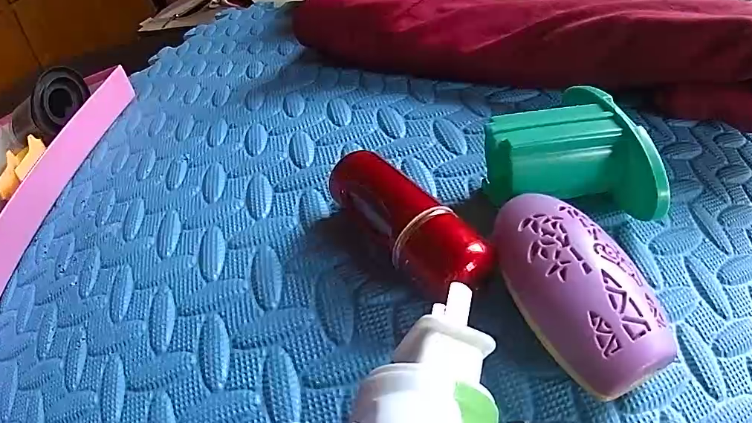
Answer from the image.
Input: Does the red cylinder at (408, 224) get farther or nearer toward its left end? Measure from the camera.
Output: Farther
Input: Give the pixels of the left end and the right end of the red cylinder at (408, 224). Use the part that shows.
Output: (338, 161) and (476, 288)
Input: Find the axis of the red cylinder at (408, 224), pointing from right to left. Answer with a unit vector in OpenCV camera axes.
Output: [-0.56, -0.53, 0.63]
